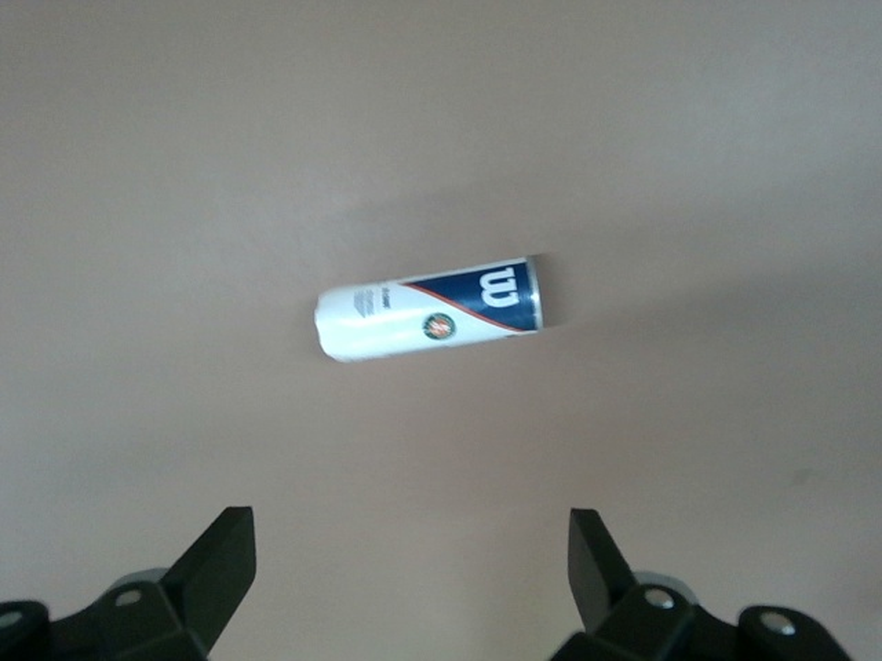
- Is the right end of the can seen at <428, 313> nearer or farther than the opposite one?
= nearer
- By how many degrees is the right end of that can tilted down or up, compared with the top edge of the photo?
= up by 10°
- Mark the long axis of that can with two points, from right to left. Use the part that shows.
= <539, 292> and <317, 333>
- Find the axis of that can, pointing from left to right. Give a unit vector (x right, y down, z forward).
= x=0.97, y=-0.18, z=-0.14
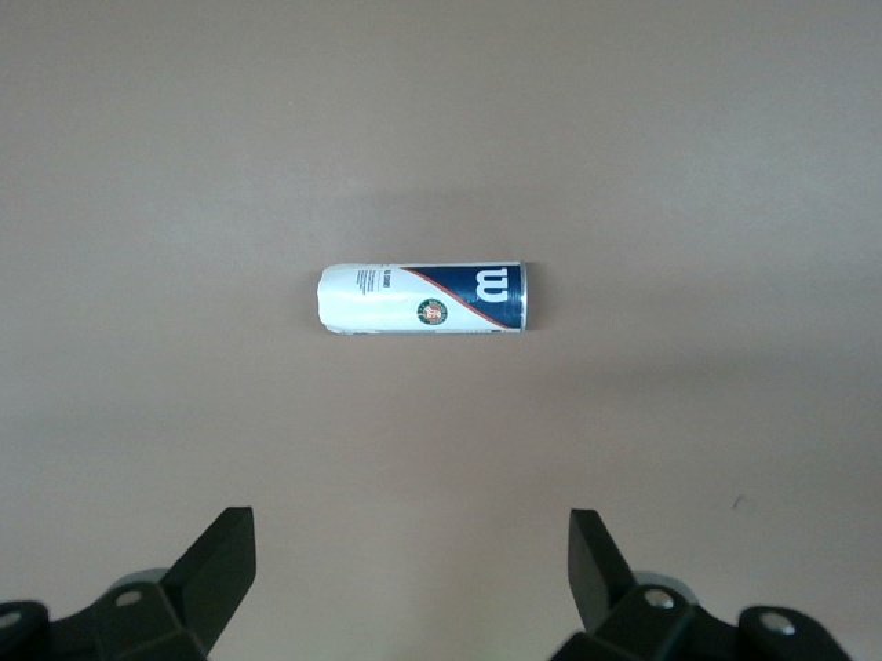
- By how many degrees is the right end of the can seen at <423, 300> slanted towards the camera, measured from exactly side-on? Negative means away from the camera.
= 7
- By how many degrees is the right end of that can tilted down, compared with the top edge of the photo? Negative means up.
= -1
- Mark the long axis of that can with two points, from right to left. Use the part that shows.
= <526, 297> and <318, 302>
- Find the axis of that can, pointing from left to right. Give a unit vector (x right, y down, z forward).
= x=1.00, y=-0.02, z=-0.08
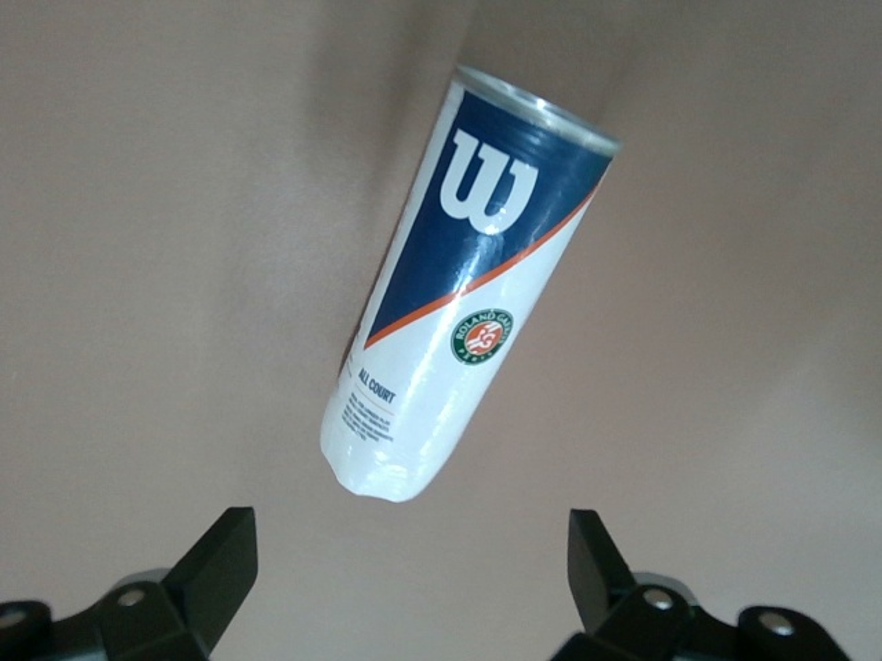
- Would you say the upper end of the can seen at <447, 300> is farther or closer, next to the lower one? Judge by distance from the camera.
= closer
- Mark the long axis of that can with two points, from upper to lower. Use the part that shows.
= <531, 92> and <366, 497>
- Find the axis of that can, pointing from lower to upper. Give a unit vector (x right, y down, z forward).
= x=0.34, y=-0.82, z=-0.46
